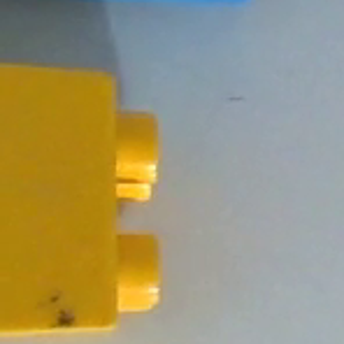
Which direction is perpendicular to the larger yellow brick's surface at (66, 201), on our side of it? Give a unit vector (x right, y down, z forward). x=0.06, y=-0.17, z=-0.98
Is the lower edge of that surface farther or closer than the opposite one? closer
